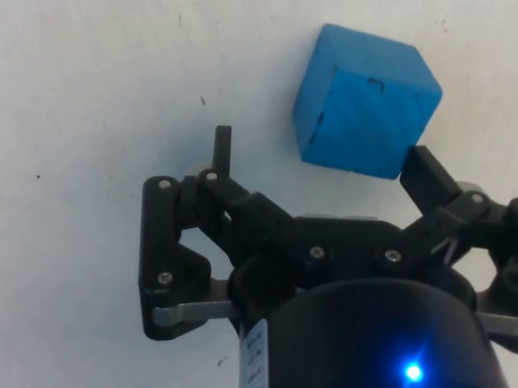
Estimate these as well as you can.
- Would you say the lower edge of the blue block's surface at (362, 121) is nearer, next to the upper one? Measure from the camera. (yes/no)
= No
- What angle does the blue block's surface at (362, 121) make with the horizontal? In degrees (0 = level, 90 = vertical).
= 2 deg
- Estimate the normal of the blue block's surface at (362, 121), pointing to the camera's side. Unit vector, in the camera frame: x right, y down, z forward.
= (-0.01, 0.64, -0.77)
